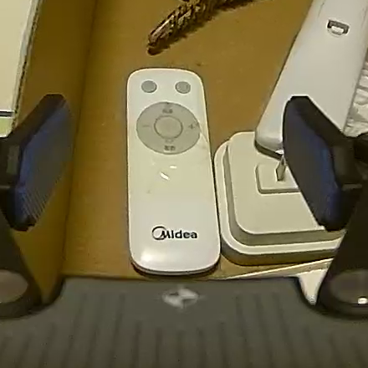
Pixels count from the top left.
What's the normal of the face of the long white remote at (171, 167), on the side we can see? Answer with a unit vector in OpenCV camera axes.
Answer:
(0.06, -0.48, -0.87)
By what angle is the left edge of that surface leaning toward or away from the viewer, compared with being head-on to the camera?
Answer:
3° toward
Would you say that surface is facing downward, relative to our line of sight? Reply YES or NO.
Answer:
NO
